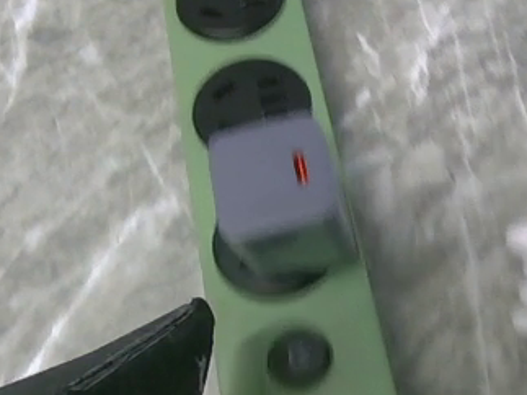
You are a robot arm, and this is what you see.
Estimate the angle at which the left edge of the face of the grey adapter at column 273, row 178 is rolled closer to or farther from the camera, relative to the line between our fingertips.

0 degrees

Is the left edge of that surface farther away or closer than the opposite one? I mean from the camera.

farther away

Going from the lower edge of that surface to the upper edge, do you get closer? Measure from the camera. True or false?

false

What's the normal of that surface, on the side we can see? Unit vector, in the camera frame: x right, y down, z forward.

(-0.22, -0.40, -0.89)

